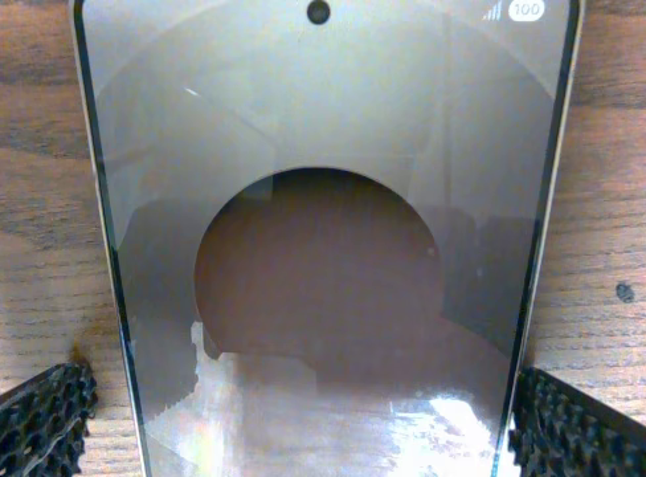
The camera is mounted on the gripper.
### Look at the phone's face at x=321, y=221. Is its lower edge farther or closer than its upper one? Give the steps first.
Normal (right, down, forward): x=-0.01, y=0.33, z=-0.94
Result: Farther.

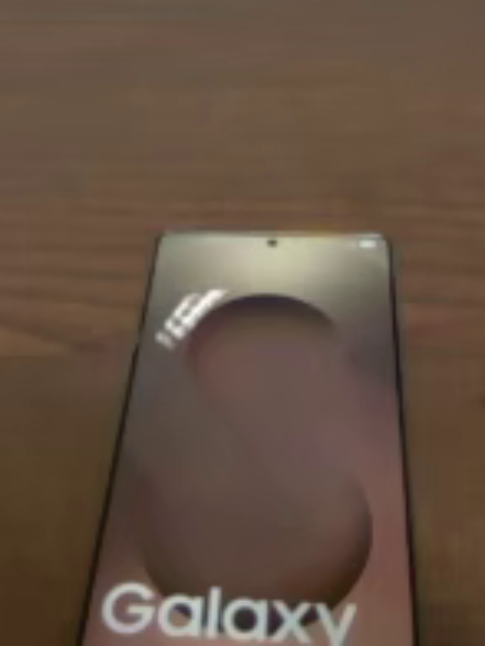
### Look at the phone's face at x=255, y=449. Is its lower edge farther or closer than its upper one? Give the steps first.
Normal (right, down, forward): x=-0.06, y=-0.69, z=-0.72
Result: Closer.

